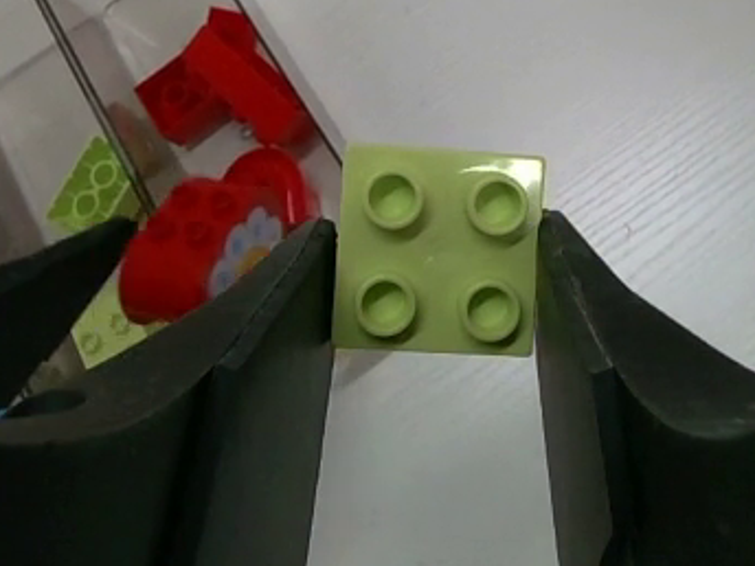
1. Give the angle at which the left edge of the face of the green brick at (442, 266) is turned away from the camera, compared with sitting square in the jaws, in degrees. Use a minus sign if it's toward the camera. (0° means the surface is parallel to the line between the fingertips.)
-2
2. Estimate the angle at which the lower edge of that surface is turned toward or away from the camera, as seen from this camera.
7° away from the camera.
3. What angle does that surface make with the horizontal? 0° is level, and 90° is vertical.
19°.
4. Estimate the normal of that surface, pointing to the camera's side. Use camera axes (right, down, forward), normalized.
(-0.08, 0.14, -0.99)
